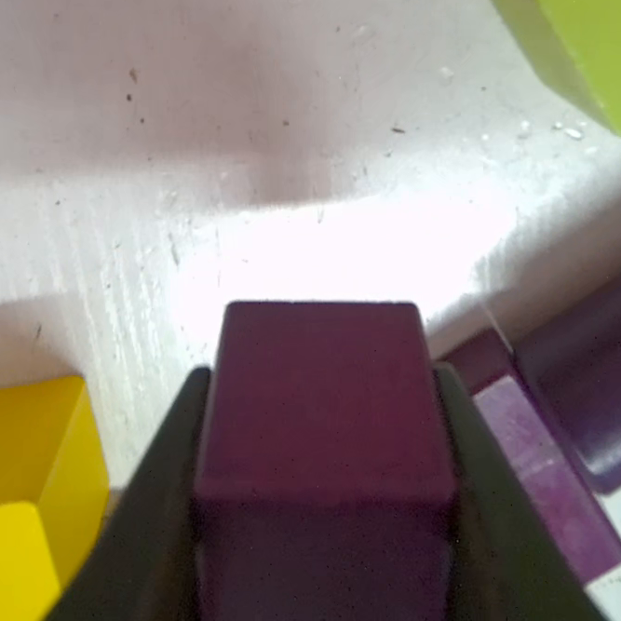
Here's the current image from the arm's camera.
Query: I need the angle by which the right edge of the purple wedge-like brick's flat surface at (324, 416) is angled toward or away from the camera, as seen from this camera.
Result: toward by 1 degree
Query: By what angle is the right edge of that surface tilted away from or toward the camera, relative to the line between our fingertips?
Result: toward by 1 degree
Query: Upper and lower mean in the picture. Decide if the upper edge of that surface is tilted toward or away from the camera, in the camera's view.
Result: away
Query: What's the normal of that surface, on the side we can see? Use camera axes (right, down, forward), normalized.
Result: (-0.02, -0.77, -0.63)
